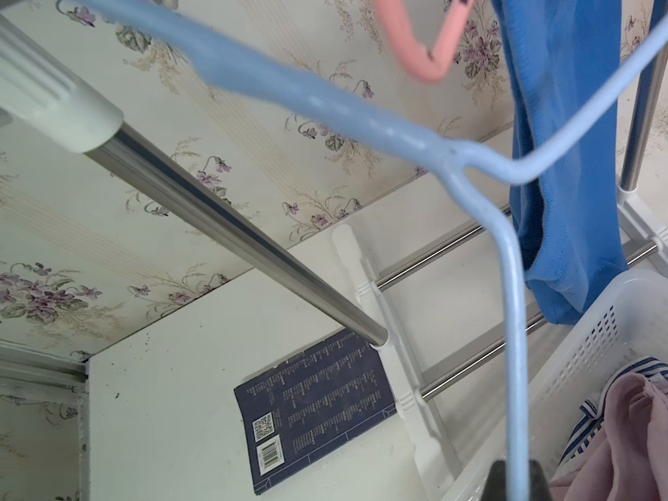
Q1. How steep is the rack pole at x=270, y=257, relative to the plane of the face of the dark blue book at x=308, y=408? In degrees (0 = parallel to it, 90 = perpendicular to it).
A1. 86 degrees.

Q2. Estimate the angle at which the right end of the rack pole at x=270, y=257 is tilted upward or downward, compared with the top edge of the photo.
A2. 36 degrees downward.

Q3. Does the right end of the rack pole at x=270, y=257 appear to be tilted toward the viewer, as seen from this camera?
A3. No.

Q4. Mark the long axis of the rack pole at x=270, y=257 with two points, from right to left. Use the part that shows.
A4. x=385, y=342 and x=105, y=136

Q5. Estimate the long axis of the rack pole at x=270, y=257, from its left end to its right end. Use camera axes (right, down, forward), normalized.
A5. x=0.50, y=0.50, z=0.70

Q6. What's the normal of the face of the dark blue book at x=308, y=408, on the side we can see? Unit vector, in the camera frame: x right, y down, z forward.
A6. x=-0.49, y=-0.46, z=-0.74

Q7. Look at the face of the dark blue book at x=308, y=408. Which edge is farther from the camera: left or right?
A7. The left edge.

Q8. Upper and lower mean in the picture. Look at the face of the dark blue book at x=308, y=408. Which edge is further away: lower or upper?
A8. The upper edge.

